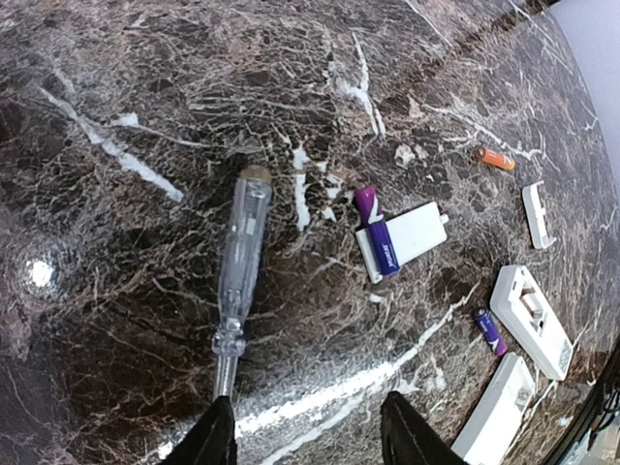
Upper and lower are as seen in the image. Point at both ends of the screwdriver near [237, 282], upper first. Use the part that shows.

[257, 165] and [221, 400]

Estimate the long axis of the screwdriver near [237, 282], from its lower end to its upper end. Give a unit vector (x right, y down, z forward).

(0.16, -0.98, 0.09)

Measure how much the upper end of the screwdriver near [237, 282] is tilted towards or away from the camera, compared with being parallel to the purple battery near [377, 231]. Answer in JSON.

{"direction": "away", "degrees": 1}

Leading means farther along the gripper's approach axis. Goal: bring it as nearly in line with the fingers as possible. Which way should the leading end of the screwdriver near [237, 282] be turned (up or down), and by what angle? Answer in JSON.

{"turn": "down", "degrees": 61}

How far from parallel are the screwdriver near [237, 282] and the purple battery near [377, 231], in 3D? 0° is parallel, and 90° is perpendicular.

29°

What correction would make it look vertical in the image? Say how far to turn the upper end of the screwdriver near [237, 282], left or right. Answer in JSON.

{"turn": "left", "degrees": 9}

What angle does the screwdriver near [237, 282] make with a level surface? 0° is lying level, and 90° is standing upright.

6°

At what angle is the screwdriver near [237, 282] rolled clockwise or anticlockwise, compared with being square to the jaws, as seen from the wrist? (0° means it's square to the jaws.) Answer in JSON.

{"direction": "clockwise", "degrees": 12}

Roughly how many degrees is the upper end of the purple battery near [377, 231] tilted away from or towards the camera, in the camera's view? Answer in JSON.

{"direction": "towards", "degrees": 6}

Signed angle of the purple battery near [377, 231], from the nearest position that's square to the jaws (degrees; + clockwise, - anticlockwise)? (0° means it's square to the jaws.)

-19

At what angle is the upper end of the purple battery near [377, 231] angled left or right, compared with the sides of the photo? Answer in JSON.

{"direction": "left", "degrees": 18}

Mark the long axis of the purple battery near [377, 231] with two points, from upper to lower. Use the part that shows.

[363, 189] and [390, 274]

